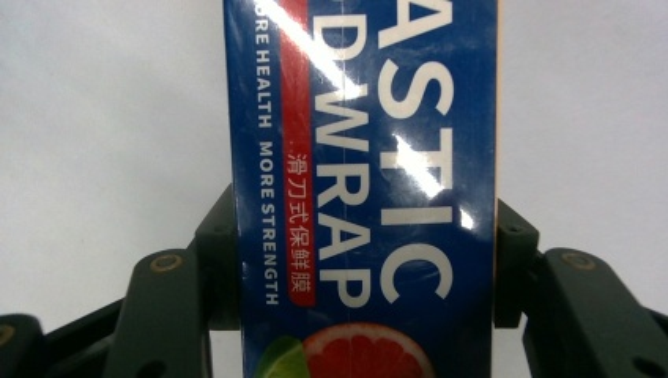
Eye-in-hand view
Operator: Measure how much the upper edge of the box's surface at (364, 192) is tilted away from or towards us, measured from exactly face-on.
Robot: 6 deg towards
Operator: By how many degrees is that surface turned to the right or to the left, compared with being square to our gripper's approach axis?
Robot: 0 deg
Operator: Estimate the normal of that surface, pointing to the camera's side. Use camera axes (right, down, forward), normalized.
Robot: (0.00, 0.09, -1.00)
